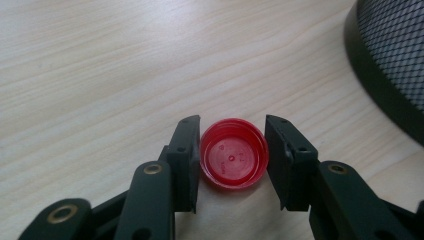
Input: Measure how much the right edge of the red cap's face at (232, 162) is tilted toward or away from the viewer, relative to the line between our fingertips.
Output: 2° away.
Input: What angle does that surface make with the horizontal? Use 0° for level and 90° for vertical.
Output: 2°.
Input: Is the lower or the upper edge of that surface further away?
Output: Upper.
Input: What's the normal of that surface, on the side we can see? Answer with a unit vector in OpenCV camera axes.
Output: (0.04, -0.48, -0.88)
